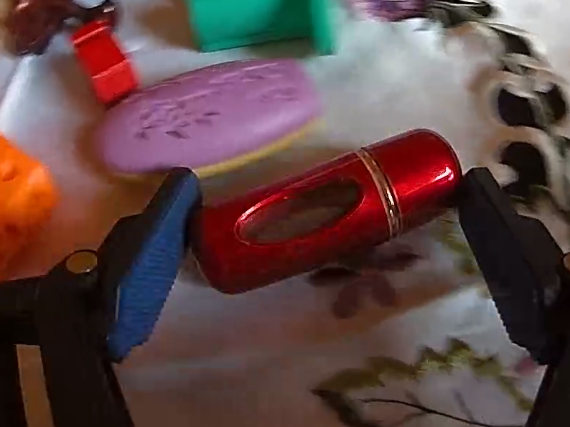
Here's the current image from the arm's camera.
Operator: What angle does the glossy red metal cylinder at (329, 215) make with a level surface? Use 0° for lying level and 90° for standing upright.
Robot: 5°
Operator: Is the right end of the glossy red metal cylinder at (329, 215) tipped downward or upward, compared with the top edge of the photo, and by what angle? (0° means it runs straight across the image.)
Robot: upward by 21°
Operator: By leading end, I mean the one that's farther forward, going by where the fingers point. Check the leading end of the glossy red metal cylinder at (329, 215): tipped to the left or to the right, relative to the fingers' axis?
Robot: to the right
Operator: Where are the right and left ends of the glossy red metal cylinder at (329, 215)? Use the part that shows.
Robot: (457, 159) and (198, 261)
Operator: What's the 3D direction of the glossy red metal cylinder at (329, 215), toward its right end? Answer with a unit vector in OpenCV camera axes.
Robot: [0.93, -0.36, -0.03]
